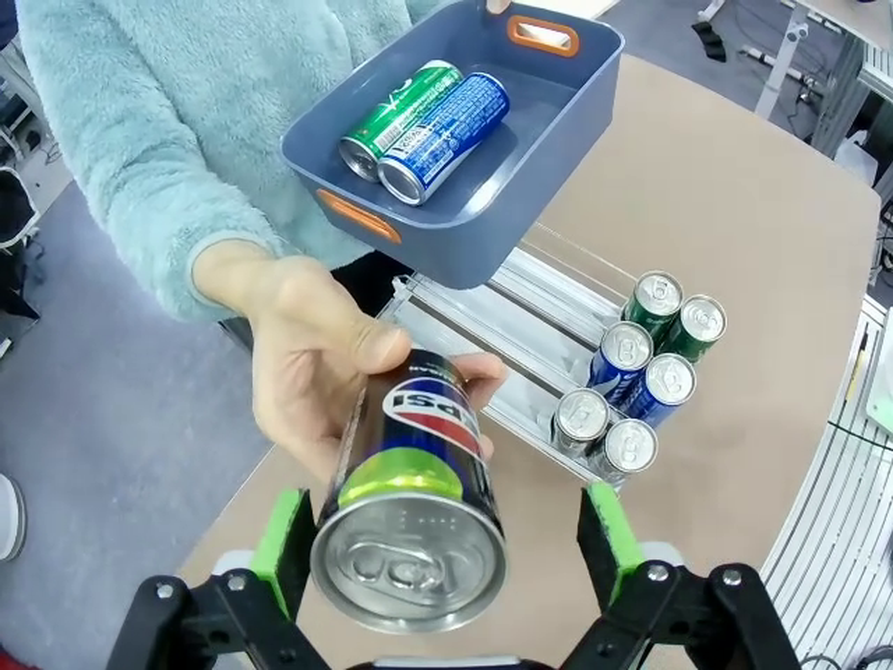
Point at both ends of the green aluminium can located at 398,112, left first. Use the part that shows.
345,162 and 453,65

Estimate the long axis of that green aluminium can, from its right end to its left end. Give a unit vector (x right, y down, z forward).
x=-0.61, y=0.76, z=-0.24

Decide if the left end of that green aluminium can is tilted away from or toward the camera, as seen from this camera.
Toward the camera.

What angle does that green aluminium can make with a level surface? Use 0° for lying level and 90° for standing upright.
0°.

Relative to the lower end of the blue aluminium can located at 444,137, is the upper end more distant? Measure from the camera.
Yes.

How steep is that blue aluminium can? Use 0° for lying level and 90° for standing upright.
0°.

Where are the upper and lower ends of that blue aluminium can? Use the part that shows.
500,83 and 391,193

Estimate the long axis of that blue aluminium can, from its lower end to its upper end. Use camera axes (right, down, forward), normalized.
x=0.59, y=-0.77, z=0.25

